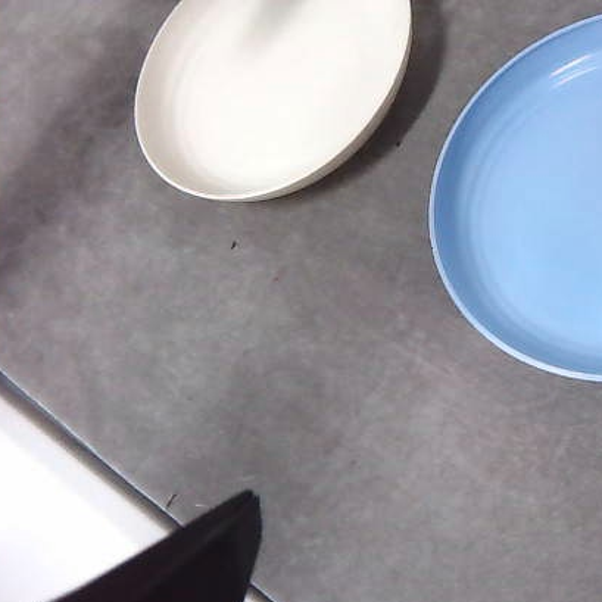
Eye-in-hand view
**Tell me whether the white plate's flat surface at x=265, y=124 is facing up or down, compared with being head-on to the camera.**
Up

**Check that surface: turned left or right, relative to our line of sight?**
Left

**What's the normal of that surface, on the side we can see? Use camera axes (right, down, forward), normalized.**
(-0.53, -0.39, -0.75)

